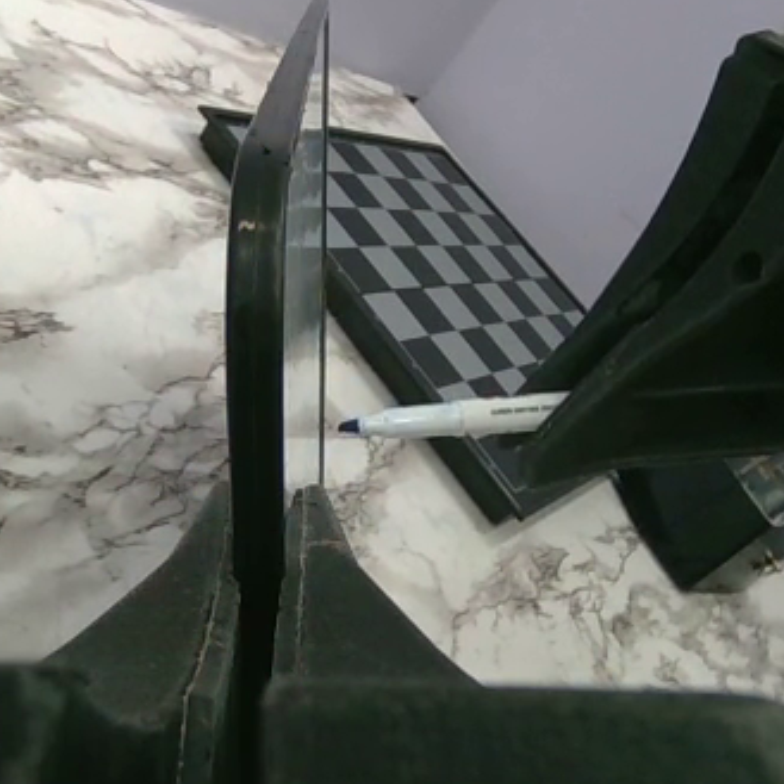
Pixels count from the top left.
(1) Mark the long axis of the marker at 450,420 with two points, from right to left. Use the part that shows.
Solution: 565,411 and 339,428
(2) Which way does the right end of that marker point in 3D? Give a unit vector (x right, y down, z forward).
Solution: [0.92, -0.06, 0.39]
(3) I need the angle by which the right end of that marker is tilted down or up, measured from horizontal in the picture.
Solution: 4 degrees up
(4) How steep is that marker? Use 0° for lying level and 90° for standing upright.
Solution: 25 degrees
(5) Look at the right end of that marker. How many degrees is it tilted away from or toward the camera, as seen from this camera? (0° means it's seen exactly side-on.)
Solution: 27 degrees away
